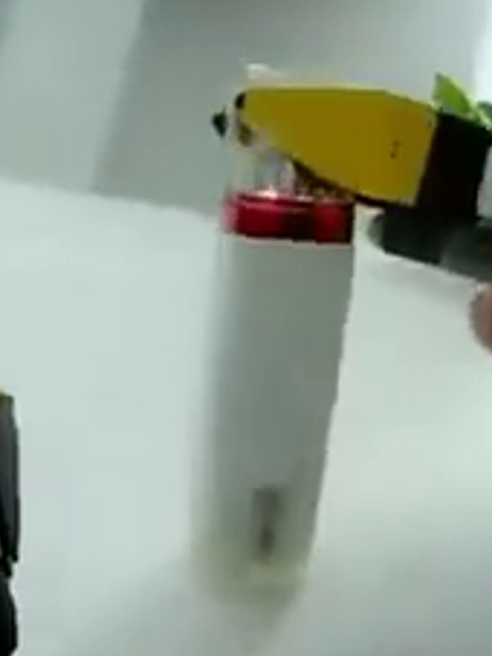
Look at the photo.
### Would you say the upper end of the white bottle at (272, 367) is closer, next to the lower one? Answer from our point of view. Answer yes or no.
yes

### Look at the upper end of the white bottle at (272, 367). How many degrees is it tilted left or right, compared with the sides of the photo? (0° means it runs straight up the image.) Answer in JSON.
{"direction": "right", "degrees": 5}

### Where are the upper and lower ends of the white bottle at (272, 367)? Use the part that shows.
(291, 139) and (252, 590)

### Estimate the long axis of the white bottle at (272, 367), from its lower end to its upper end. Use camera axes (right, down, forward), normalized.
[0.08, -0.97, -0.22]

